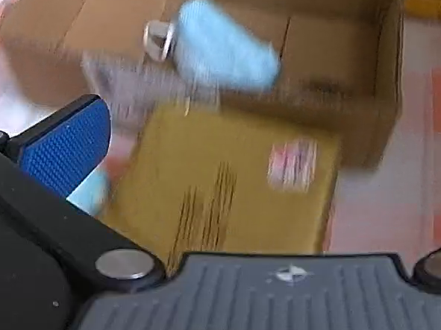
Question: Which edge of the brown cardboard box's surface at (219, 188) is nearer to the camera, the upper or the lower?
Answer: the lower edge

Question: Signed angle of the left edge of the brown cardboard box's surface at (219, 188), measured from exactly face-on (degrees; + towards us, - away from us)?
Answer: -2

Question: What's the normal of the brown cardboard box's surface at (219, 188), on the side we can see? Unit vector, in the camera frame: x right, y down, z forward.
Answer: [-0.02, -0.55, -0.83]

